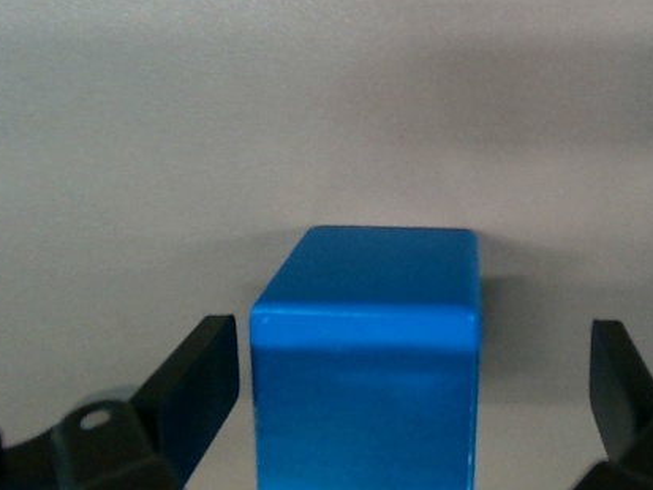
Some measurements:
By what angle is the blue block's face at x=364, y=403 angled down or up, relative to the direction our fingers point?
2 deg down

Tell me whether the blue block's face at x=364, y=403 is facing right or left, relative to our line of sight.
Left

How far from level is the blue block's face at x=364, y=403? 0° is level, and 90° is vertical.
1 deg

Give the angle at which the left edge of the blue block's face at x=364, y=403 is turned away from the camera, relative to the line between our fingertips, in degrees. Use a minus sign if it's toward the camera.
0

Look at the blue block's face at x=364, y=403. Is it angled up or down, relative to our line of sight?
Down

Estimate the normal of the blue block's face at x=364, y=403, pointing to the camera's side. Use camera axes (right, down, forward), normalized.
(-0.20, 0.35, -0.91)

